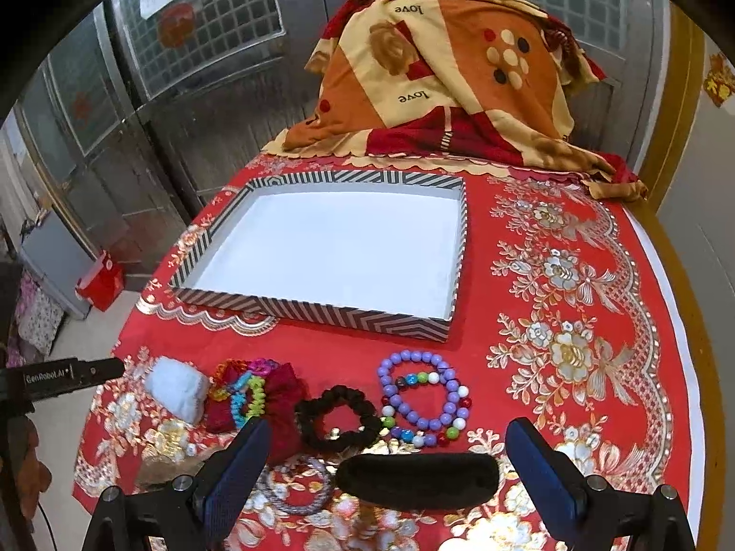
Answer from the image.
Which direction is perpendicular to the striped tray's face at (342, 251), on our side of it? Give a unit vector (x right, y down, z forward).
x=-0.14, y=-0.66, z=-0.74
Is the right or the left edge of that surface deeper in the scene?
left
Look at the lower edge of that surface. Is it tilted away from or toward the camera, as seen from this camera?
toward
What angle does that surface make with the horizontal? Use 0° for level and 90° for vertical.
0 degrees
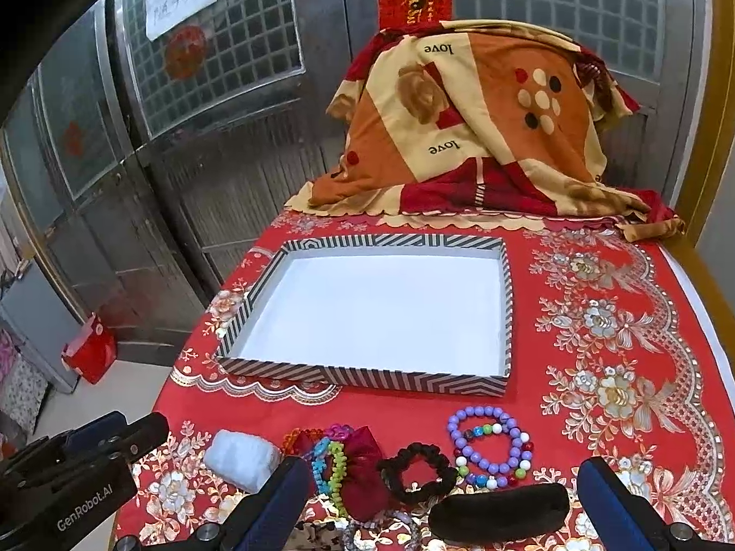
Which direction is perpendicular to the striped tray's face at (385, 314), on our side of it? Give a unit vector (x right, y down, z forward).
x=-0.20, y=-0.77, z=-0.61
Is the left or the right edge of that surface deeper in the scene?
left
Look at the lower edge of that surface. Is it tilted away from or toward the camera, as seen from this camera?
toward
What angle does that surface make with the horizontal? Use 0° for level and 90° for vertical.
1 degree
